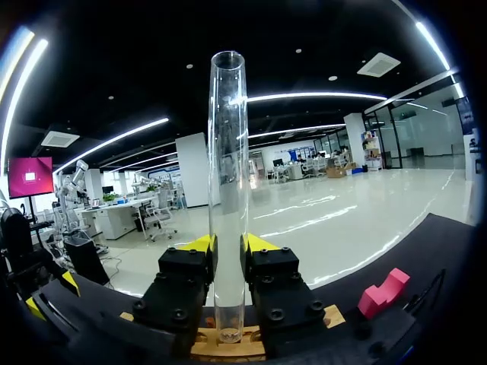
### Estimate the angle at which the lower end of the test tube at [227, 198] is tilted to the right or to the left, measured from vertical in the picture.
0 degrees

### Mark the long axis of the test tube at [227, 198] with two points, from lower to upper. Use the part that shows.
[229, 342] and [229, 51]

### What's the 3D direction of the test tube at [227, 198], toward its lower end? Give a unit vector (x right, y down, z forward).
(0.00, 1.00, -0.01)

